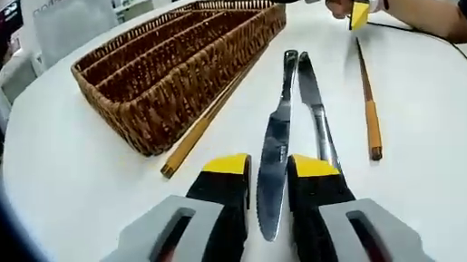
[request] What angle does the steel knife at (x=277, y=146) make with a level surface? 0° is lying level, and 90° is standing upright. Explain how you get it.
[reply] Ends: upper (x=291, y=49); lower (x=261, y=239)
Axis, lower to upper (right, down, forward): (0.29, -0.73, 0.61)
Up: (-0.20, -0.66, -0.72)
Result: 1°.
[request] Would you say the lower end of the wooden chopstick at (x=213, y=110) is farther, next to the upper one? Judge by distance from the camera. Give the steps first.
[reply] Ends: lower (x=163, y=175); upper (x=265, y=46)
Axis, upper to lower (right, down, forward): (-0.44, 0.72, -0.54)
Result: No.
